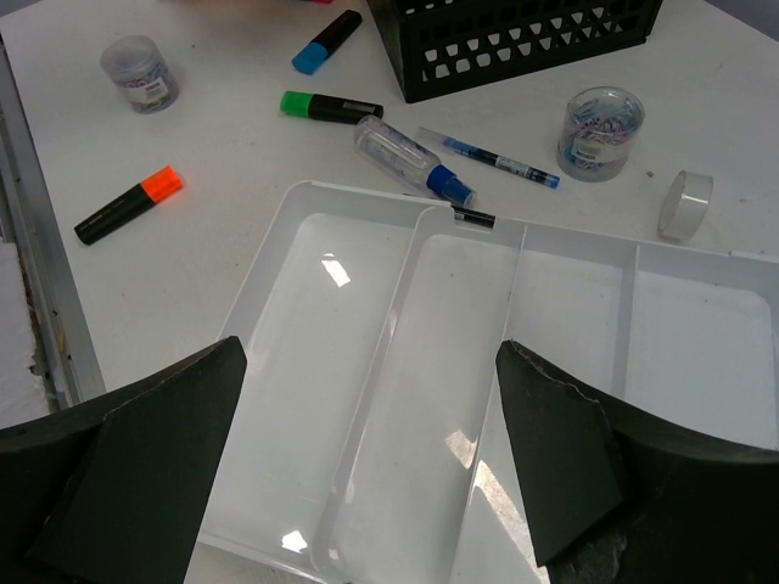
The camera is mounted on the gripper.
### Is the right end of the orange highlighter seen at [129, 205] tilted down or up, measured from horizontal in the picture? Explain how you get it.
Ends: right [176, 174]; left [79, 238]
Result: up

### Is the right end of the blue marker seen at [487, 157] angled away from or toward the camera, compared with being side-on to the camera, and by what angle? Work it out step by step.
Ends: right [558, 184]; left [418, 131]
Axis, left to right (right, down, forward): x=0.84, y=0.43, z=-0.34
Result: 16° toward the camera

